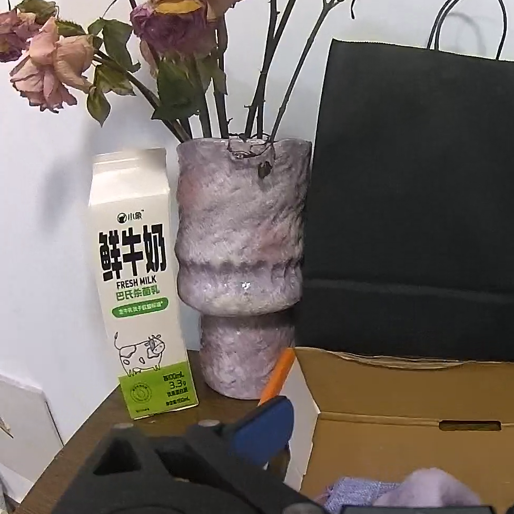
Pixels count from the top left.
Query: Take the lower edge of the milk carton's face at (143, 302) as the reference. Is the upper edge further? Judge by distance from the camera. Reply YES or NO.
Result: NO
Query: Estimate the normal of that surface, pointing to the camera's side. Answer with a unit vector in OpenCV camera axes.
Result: x=0.29, y=0.21, z=-0.93
